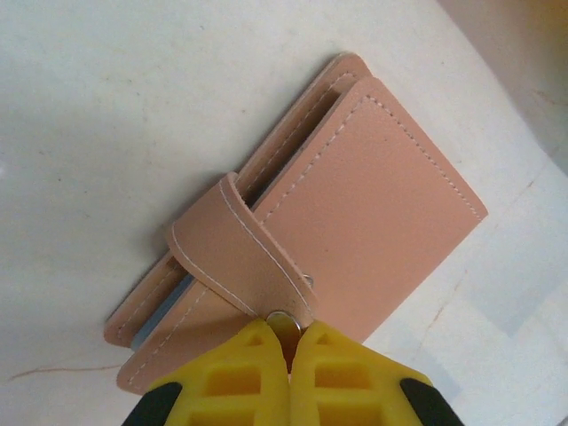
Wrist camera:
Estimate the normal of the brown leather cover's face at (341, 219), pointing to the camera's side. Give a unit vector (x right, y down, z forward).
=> [0.34, 0.43, -0.84]
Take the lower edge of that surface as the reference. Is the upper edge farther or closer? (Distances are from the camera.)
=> closer
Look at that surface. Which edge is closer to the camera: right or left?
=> left
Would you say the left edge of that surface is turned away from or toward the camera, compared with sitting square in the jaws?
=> toward
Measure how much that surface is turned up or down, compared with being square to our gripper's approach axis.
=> down by 2 degrees
